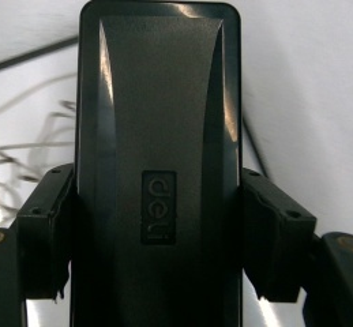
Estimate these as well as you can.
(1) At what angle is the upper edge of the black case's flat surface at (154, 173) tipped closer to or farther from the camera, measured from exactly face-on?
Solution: 0°
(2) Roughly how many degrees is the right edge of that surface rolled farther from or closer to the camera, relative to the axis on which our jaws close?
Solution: Closer to the camera by 1°
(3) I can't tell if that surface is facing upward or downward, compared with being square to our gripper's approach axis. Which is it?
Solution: Upward
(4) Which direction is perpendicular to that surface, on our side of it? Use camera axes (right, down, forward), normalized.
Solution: x=0.18, y=-0.04, z=-0.98
